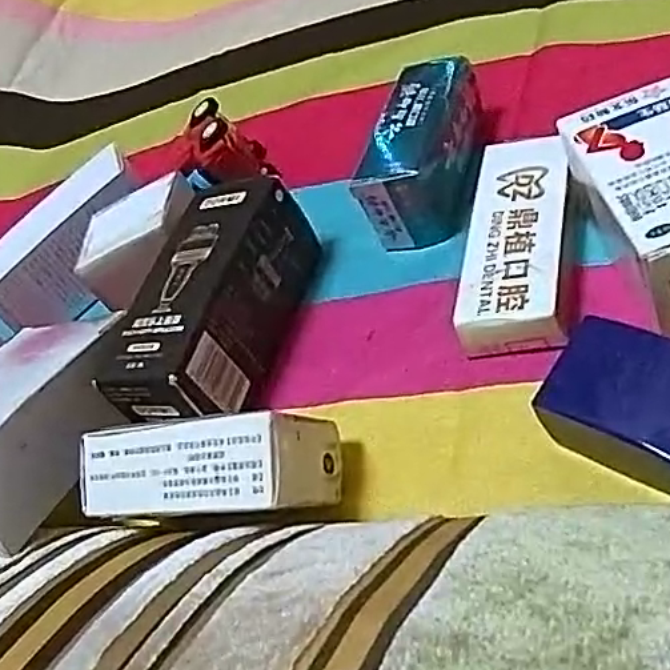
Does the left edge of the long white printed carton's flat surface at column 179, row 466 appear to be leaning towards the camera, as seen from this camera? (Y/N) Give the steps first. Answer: Normal (right, down, forward): x=-0.50, y=-0.19, z=-0.85
Result: N
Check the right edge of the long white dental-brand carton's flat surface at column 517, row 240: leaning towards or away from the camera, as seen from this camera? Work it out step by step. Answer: Normal (right, down, forward): x=-0.43, y=-0.60, z=-0.67
Result: towards
